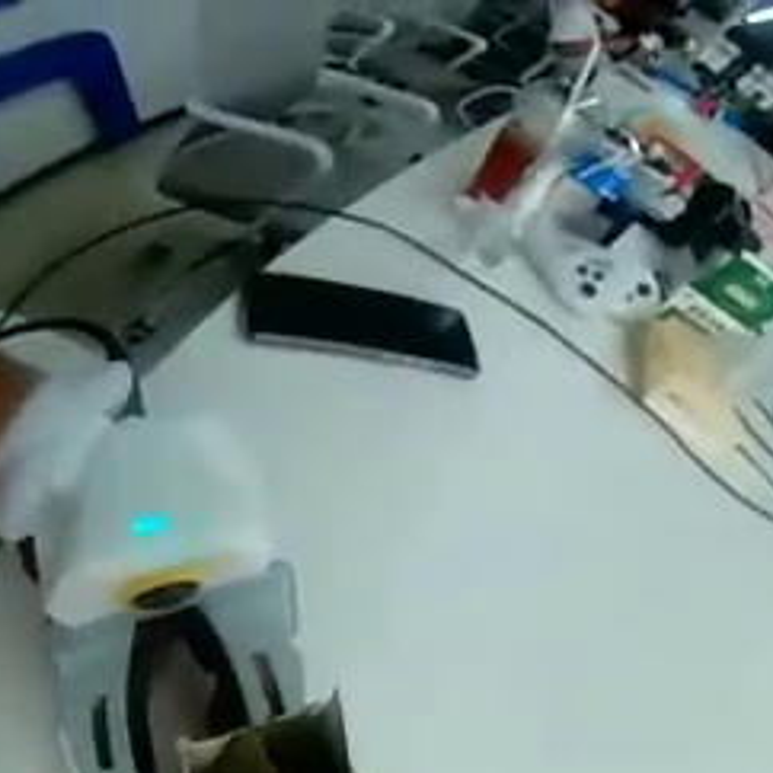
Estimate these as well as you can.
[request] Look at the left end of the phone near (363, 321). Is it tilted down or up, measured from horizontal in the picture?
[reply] Up
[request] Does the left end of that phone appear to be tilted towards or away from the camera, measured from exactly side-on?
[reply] Towards
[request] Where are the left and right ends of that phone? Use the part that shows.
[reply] (240, 299) and (484, 352)
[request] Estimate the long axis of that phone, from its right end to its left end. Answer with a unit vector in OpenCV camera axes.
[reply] (-0.93, -0.21, -0.31)
